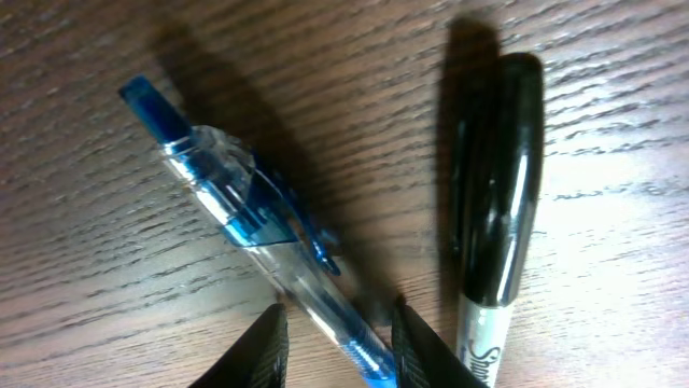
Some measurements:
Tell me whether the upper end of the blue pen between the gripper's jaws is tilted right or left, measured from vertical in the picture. left
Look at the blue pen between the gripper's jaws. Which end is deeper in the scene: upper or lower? lower
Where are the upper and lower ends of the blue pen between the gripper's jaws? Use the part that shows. 141,74 and 396,385
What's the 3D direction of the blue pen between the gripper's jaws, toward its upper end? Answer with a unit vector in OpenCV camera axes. x=-0.43, y=-0.72, z=-0.55
